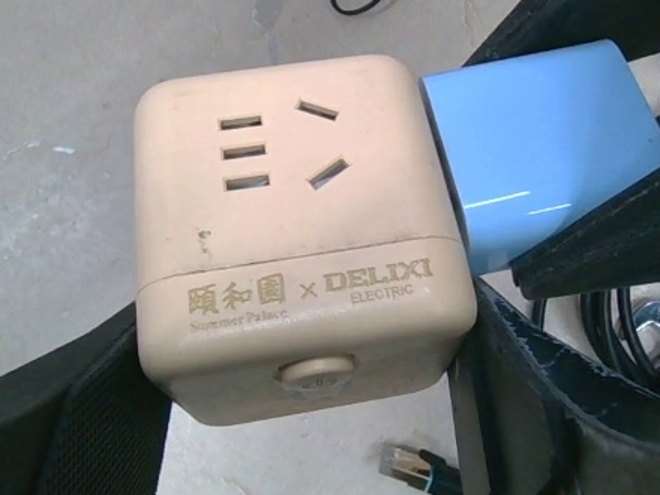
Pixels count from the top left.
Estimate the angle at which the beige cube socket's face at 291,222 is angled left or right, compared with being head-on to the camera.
5° left

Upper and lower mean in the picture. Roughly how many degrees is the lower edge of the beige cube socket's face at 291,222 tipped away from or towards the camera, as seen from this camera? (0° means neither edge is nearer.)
25° towards

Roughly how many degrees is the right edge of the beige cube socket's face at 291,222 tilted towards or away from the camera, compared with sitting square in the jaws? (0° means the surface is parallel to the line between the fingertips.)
0°

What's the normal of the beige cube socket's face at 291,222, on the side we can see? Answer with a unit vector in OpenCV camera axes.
(-0.02, -0.39, -0.92)

